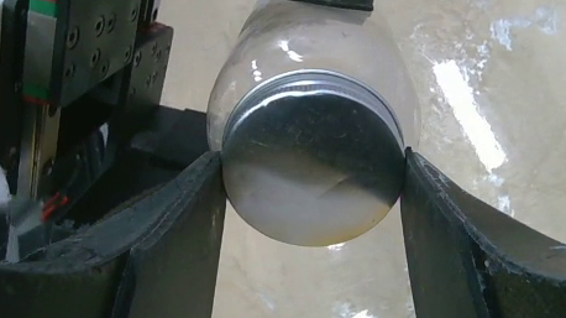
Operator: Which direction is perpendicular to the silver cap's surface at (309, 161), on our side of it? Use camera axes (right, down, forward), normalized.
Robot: [-0.07, 0.44, -0.90]
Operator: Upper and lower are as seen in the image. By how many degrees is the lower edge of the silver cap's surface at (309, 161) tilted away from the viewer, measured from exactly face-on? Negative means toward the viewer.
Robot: 26
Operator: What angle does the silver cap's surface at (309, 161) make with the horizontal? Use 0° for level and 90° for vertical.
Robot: 44 degrees
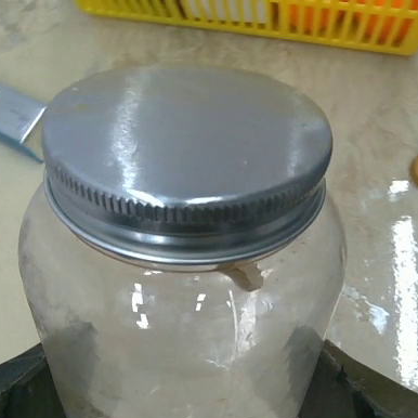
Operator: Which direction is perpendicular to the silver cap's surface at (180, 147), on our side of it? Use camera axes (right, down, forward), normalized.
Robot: [0.04, -0.79, -0.61]
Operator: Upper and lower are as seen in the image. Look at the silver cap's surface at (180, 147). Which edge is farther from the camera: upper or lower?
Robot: the upper edge
